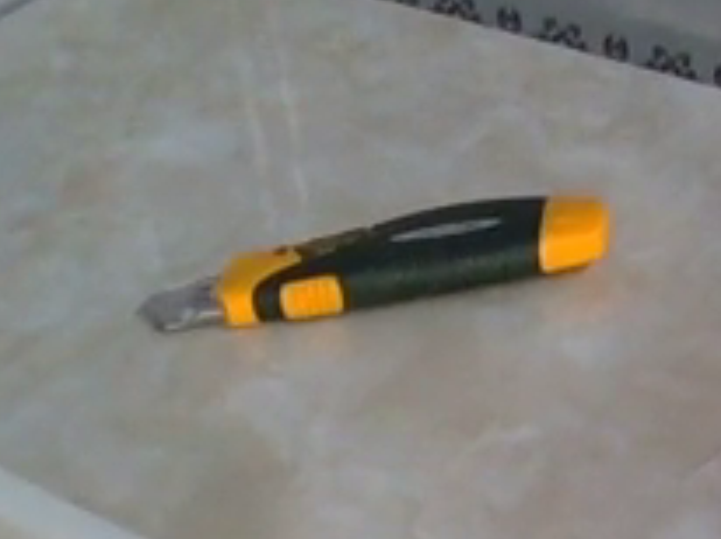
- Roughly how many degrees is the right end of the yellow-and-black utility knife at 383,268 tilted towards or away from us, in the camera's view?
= away by 2 degrees
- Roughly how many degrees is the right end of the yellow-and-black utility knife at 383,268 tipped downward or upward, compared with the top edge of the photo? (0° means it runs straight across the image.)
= up by 12 degrees
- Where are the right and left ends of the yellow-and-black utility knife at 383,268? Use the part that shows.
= 610,221 and 143,317
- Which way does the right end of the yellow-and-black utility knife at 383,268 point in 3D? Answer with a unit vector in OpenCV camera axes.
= x=0.97, y=-0.23, z=0.02
